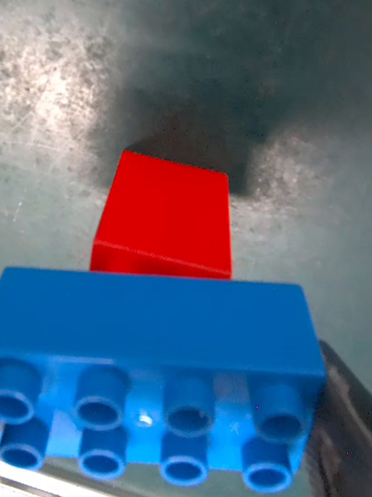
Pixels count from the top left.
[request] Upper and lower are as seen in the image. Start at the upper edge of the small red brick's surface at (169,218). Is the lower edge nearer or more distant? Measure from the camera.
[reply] nearer
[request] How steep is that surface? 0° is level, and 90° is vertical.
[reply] 87°
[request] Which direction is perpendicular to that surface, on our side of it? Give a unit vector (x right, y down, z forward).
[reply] x=0.22, y=-0.71, z=-0.67
